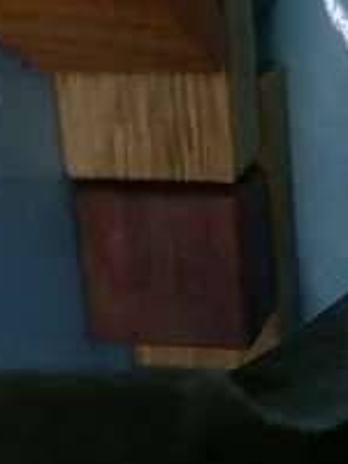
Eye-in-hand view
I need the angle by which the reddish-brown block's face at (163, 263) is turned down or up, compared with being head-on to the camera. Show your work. Normal (right, down, forward): [-0.29, 0.33, -0.90]
Result: Down by 22 deg
